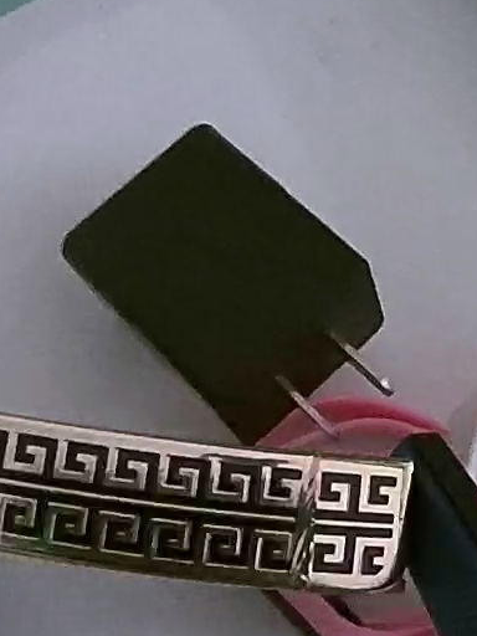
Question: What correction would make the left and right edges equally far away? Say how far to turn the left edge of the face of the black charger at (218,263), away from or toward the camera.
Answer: Turn it 17° toward the camera

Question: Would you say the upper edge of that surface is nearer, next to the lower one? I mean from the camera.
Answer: No

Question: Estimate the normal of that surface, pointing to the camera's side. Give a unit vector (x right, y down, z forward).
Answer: [-0.23, -0.39, -0.89]

